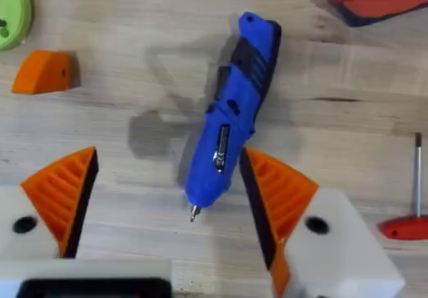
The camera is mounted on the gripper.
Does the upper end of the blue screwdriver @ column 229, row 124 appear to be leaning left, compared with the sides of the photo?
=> No.
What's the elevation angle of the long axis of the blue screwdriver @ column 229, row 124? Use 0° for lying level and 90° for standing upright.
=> 2°.
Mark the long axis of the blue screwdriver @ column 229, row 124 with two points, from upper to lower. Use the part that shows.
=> column 271, row 18 and column 191, row 221
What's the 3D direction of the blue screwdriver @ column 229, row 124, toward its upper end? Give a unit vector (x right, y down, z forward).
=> x=0.36, y=-0.92, z=-0.15
